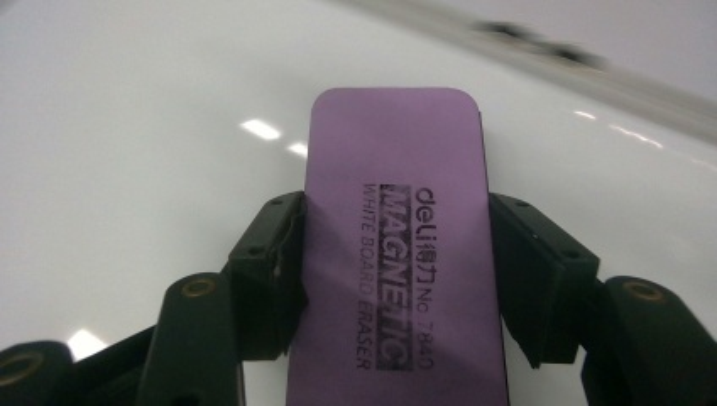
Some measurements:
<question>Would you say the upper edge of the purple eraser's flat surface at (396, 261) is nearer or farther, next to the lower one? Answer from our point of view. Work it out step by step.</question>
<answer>Normal (right, down, forward): (-0.05, -0.30, -0.95)
Result: farther</answer>
